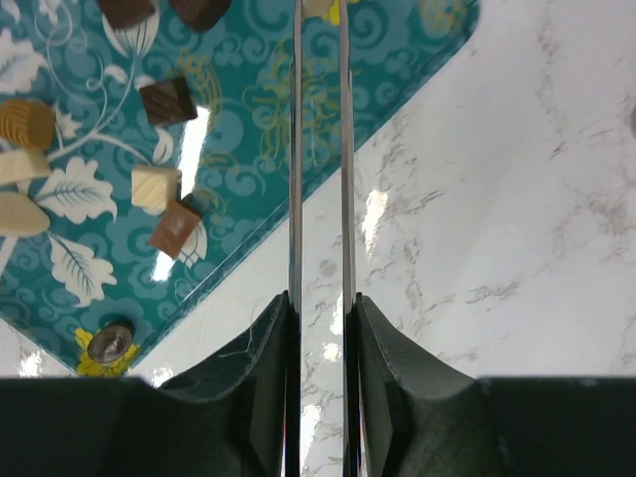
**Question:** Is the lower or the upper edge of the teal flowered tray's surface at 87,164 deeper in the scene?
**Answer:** the lower edge

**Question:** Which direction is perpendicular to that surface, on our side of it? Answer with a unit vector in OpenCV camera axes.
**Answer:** x=-0.04, y=0.29, z=-0.96

